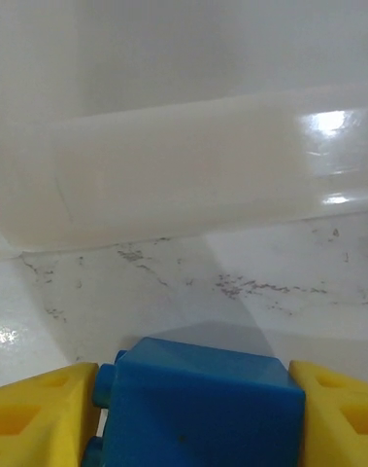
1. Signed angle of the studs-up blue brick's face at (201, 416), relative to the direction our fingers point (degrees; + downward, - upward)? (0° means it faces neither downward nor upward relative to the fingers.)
-31
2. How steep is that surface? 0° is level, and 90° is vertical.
2°
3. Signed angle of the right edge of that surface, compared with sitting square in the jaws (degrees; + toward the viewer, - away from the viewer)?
3
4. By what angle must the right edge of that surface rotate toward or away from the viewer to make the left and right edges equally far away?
turn it 1° away from the viewer
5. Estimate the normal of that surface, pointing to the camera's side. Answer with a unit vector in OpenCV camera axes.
x=-0.07, y=-0.12, z=-0.99
